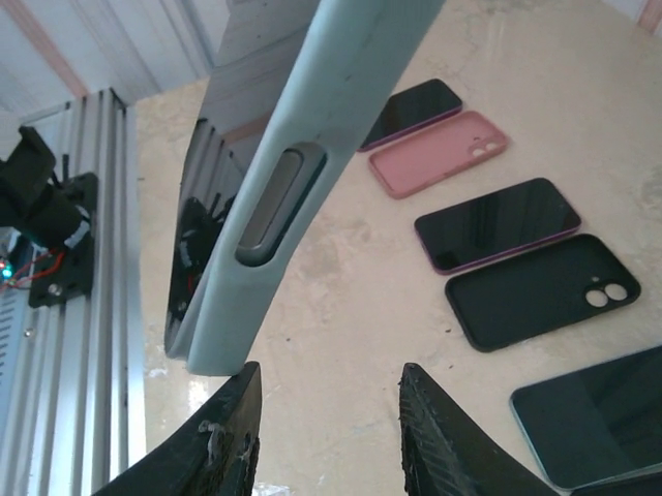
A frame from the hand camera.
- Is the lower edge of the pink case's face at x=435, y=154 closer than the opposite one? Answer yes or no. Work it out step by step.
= Normal (right, down, forward): (-0.19, -0.52, -0.83)
Result: Yes.
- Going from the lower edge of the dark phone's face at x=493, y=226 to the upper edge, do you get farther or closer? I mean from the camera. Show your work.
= Normal (right, down, forward): (-0.20, -0.55, -0.81)
Result: Farther.
